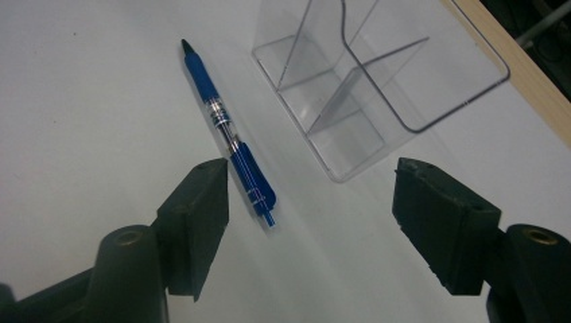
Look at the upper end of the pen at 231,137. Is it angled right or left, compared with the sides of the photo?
Left
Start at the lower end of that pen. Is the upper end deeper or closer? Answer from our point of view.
Deeper
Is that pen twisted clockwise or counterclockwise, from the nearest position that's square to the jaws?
Counterclockwise
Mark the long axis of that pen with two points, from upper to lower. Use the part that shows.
181,41 and 276,224
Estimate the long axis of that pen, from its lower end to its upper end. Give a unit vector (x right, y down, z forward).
[-0.47, -0.86, 0.19]
